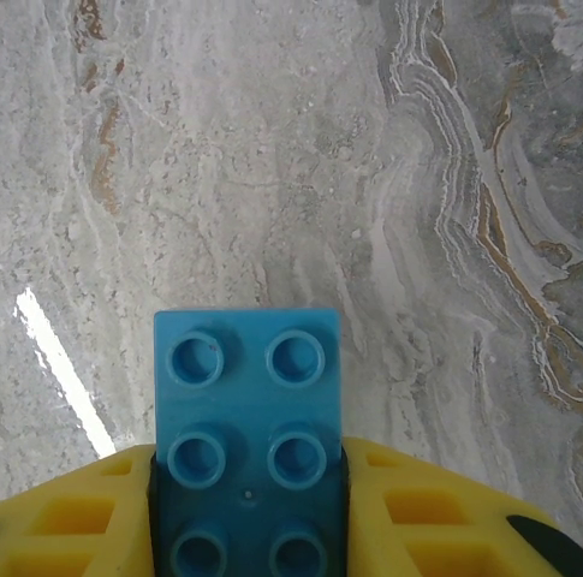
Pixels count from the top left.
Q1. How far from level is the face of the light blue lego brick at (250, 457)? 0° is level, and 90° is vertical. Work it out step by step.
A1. Normal (right, down, forward): (0.08, 0.01, -1.00)
Up: (0.03, -0.02, -1.00)
Result: 3°

